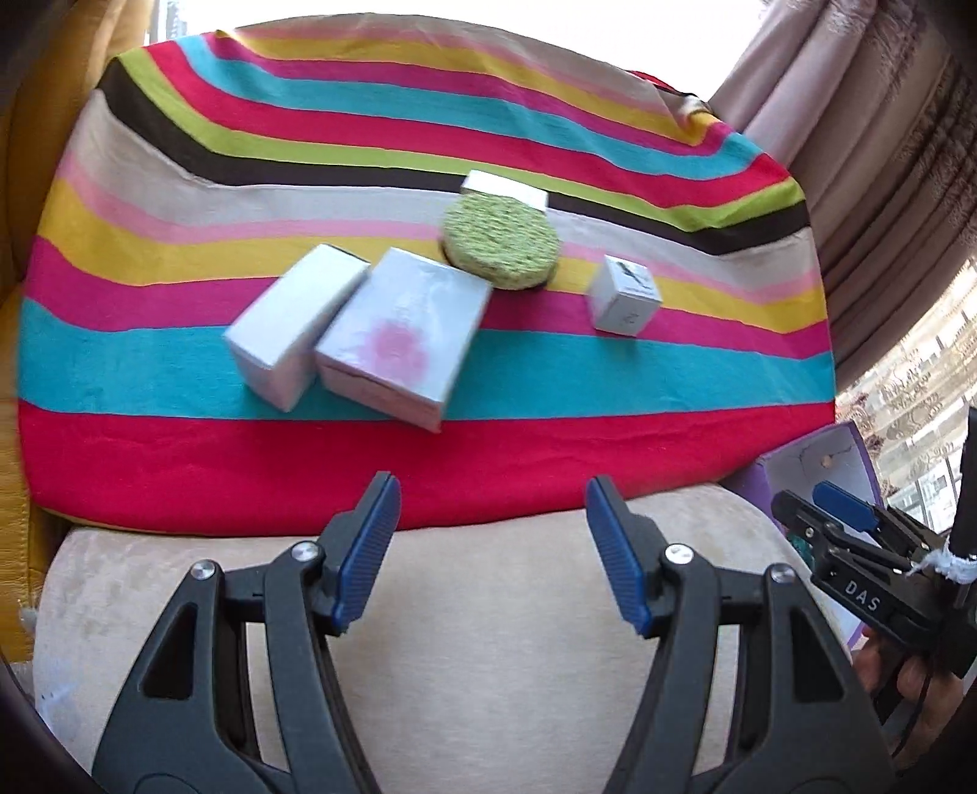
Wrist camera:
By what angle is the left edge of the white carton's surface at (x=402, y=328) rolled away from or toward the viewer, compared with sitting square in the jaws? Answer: Toward by 15 degrees
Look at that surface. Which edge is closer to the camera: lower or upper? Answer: Lower
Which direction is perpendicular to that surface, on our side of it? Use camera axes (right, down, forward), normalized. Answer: [0.26, -0.47, -0.84]
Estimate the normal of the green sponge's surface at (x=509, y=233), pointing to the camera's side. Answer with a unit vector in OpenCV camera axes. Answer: [0.28, -0.38, -0.88]
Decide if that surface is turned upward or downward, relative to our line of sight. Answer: Up
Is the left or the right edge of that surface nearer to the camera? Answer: Left
